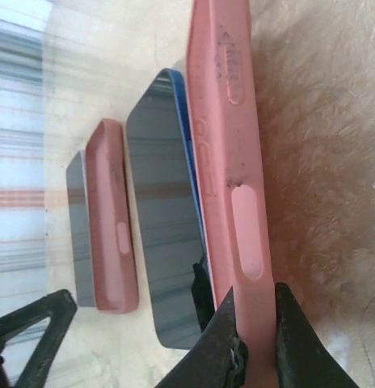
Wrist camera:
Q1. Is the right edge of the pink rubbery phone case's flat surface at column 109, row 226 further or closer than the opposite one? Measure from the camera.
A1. Closer.

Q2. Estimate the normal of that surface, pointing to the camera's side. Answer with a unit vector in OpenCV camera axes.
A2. x=-0.86, y=0.01, z=-0.51

